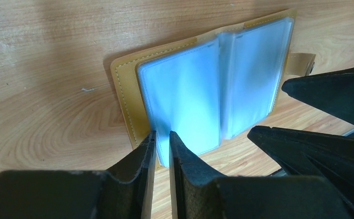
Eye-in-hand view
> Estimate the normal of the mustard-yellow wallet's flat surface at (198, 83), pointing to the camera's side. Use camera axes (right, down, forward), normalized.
[0.46, 0.41, -0.78]
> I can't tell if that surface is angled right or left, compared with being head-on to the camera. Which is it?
Right.
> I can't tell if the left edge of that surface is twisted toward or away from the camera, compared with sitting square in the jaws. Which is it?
Toward the camera.
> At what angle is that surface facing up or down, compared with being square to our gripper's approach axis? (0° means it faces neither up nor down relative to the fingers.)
24 degrees up.
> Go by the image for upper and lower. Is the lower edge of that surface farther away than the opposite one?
Yes.
